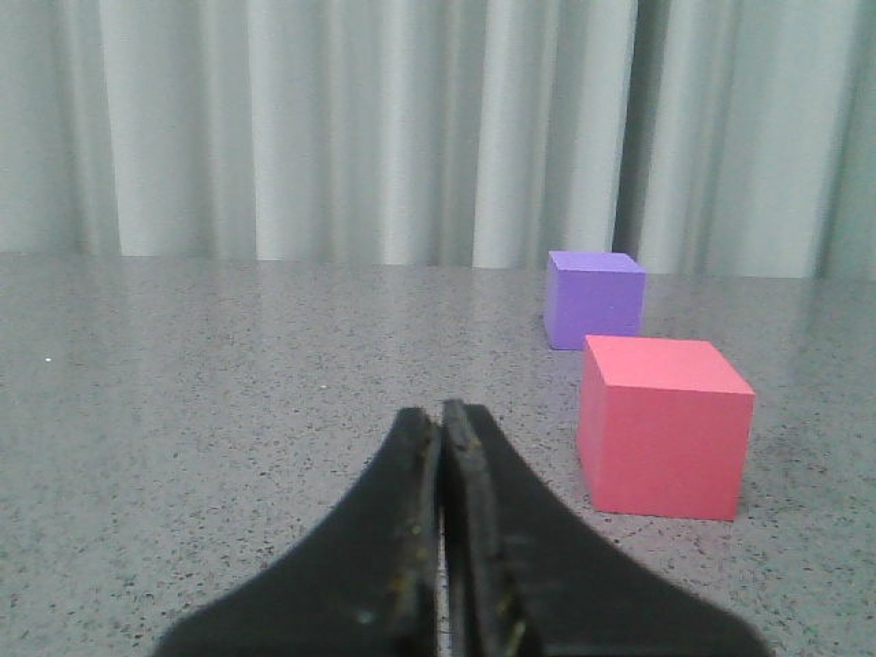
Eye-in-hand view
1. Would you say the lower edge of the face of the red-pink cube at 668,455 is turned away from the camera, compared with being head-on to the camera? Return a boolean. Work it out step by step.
Normal (right, down, forward): [-0.10, 0.35, -0.93]
Result: True
